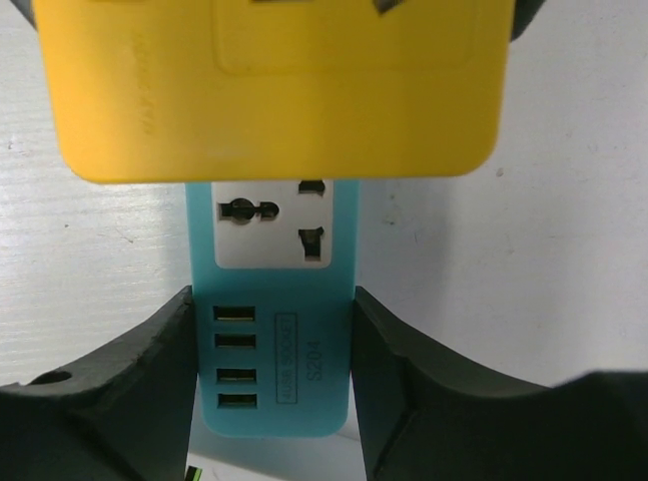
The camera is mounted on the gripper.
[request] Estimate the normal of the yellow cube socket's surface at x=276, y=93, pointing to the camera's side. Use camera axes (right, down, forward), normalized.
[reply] [0.08, 0.27, -0.96]
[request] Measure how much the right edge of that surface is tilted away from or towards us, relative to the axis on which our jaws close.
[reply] Towards by 1°
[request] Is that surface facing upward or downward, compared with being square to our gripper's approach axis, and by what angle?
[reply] Up by 35°
